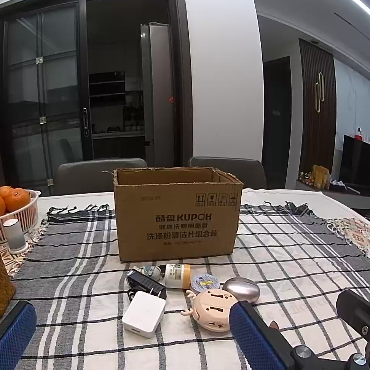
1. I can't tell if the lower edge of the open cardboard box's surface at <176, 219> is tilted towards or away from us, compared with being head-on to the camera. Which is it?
Away
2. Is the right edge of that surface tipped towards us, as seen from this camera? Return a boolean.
False
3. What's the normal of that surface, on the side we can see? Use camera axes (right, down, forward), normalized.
(0.25, 0.28, -0.93)
